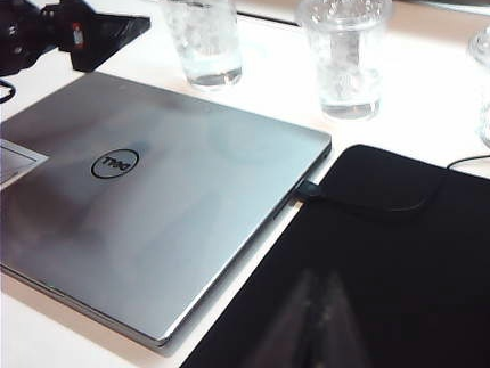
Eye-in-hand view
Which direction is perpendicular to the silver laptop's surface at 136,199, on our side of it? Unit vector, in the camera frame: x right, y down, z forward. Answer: [-0.17, -0.72, -0.67]
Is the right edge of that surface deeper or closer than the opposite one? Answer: Closer.
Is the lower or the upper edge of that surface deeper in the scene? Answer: Upper.
